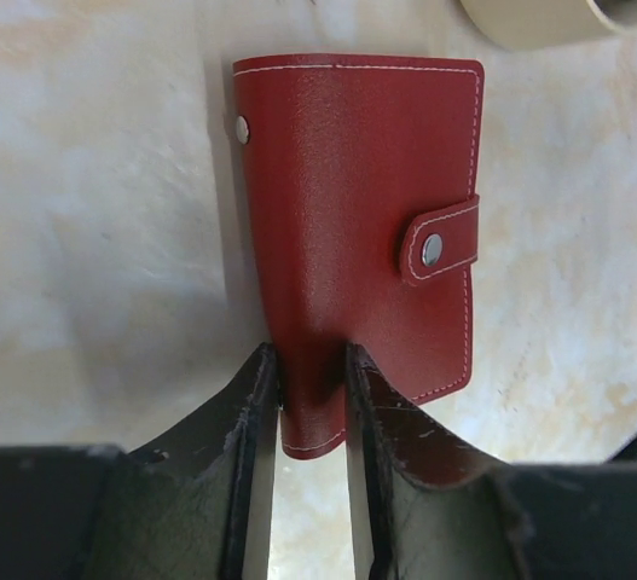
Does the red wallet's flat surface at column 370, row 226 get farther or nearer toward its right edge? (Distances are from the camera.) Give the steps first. Normal (right, down, forward): x=0.56, y=0.21, z=-0.80
Result: Farther
